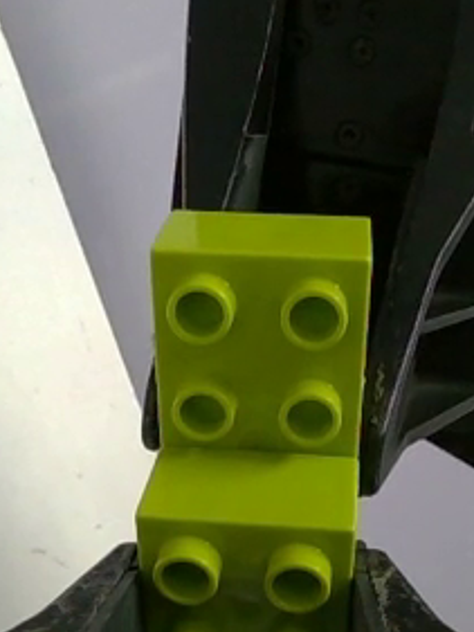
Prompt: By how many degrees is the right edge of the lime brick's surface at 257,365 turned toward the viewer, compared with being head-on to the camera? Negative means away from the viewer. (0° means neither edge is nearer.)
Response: 5

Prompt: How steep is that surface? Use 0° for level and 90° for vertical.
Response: 87°.

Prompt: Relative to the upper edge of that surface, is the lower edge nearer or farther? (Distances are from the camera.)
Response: Farther.

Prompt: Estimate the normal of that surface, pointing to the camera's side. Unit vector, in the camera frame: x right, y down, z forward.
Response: [-0.10, 0.27, -0.96]

